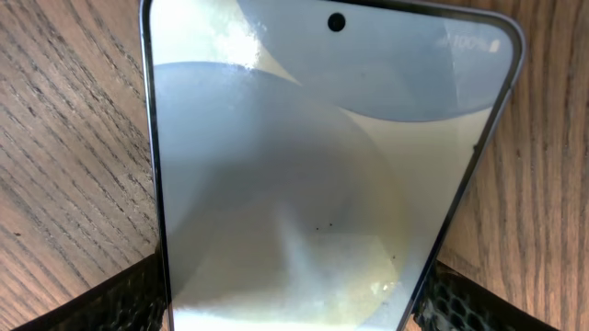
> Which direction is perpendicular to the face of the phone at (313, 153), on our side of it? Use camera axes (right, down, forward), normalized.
[-0.02, 0.43, -0.90]
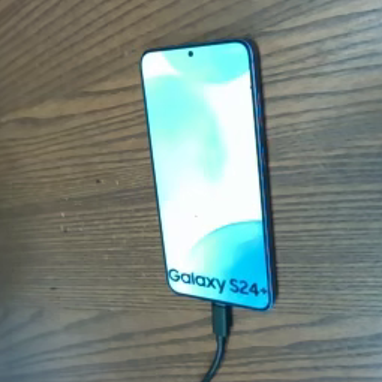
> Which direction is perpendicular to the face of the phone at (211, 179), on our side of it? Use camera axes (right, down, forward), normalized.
[-0.52, 0.28, -0.81]
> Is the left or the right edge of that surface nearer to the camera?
right
